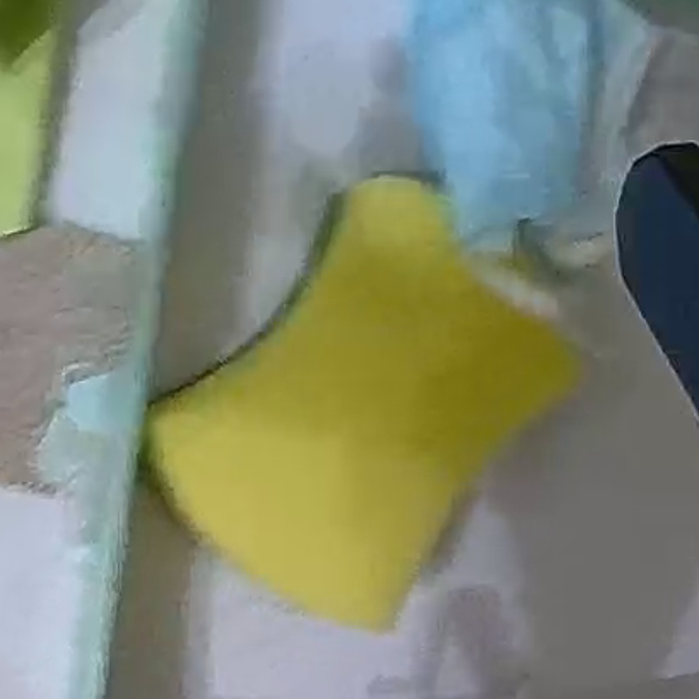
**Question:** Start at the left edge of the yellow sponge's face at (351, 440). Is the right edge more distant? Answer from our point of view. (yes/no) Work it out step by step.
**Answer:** Normal (right, down, forward): x=0.43, y=0.03, z=-0.90
Result: yes

